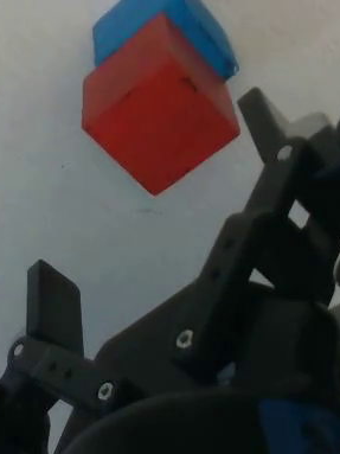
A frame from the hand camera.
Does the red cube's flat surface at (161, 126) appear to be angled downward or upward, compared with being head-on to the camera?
Down
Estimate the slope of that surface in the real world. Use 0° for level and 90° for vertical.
1 degree
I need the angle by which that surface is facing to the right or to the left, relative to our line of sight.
Right by 6 degrees
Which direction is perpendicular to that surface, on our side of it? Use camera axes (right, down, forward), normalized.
x=0.09, y=0.58, z=-0.81
